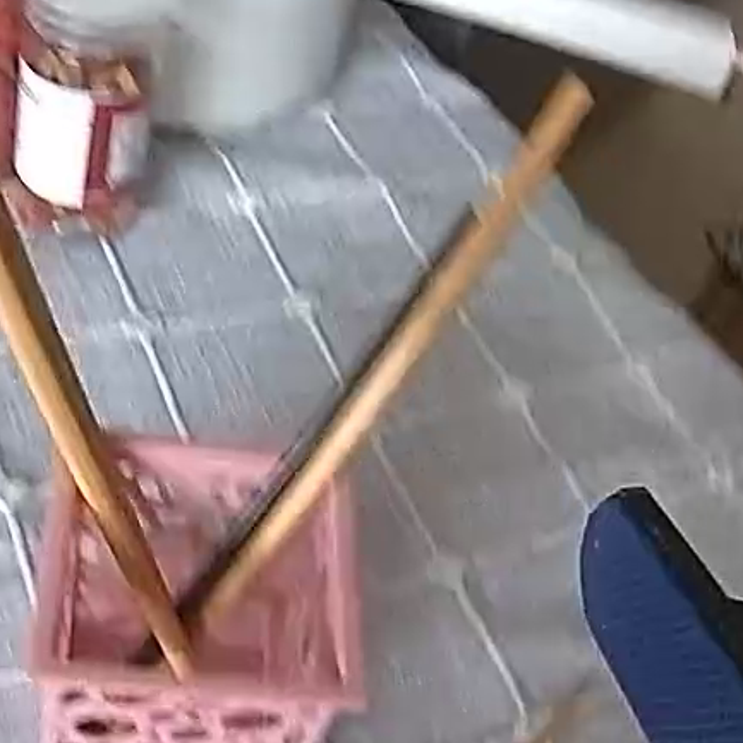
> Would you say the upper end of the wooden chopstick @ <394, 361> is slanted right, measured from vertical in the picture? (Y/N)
Y
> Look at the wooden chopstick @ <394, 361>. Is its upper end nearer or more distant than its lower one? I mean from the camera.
nearer
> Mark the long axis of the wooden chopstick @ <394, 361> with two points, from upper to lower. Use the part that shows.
<586, 83> and <187, 629>
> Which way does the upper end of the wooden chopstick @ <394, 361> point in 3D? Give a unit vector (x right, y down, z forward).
(0.58, -0.80, -0.15)
